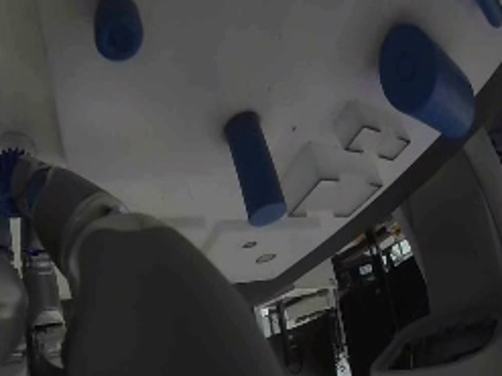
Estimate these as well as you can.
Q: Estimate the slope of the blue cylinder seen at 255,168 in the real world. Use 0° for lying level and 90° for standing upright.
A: 89 deg
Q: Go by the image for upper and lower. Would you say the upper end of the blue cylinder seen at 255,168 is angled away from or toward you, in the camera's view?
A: away
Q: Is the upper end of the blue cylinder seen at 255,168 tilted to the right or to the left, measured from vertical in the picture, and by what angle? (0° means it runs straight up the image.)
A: 17 deg left
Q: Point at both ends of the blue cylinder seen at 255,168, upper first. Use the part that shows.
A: 237,114 and 270,222
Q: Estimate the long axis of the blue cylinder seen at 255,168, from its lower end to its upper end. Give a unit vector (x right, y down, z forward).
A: x=-0.29, y=-0.85, z=0.44
